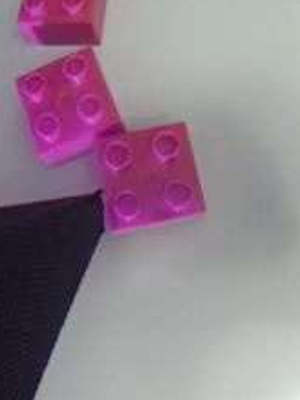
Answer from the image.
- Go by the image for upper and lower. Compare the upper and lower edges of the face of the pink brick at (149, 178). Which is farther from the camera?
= The upper edge.
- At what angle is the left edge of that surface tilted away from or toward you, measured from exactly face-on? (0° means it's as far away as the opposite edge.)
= Away from me by 6°.
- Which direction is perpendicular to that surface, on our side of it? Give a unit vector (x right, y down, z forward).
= [-0.10, -0.10, -0.99]
